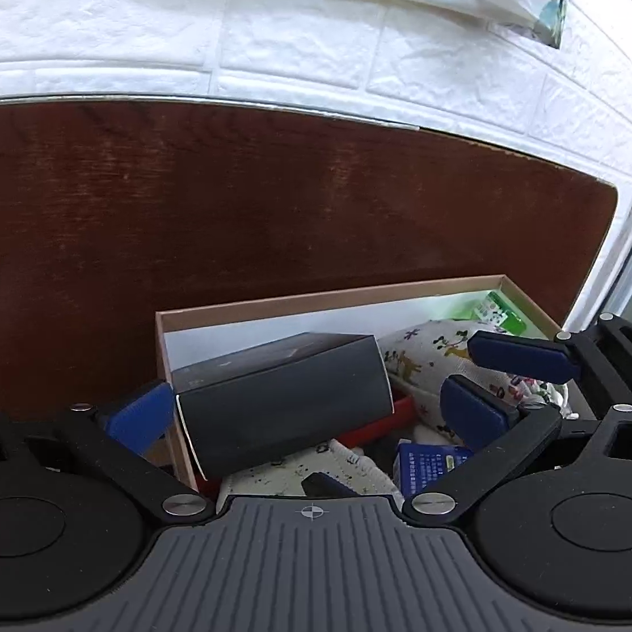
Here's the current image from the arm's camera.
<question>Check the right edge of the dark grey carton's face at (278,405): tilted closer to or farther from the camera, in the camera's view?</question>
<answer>Farther</answer>
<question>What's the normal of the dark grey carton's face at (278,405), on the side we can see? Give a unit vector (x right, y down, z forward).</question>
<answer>x=0.32, y=-0.03, z=-0.95</answer>
